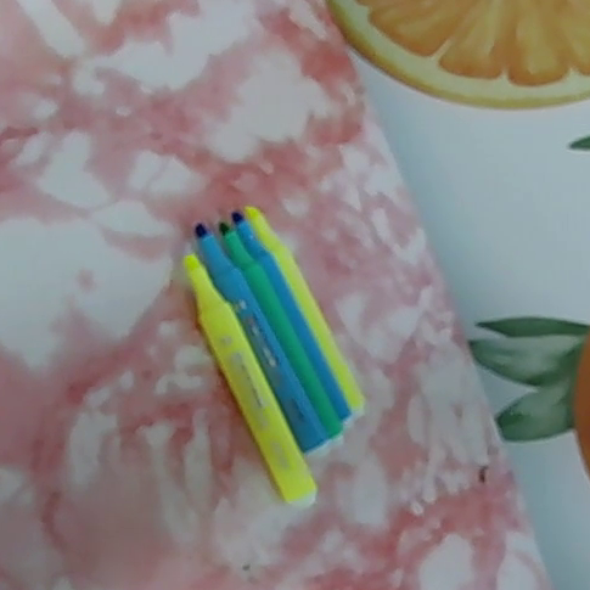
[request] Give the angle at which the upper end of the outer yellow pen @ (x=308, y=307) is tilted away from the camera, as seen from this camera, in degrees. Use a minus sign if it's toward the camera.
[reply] -7
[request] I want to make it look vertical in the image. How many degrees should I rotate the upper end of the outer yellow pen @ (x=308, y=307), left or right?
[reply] Turn it right by 28°.
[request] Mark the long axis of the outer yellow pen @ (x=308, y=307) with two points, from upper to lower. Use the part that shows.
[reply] (x=253, y=204) and (x=363, y=410)
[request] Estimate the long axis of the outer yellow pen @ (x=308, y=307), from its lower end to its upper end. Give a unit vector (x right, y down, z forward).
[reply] x=-0.47, y=-0.88, z=-0.09
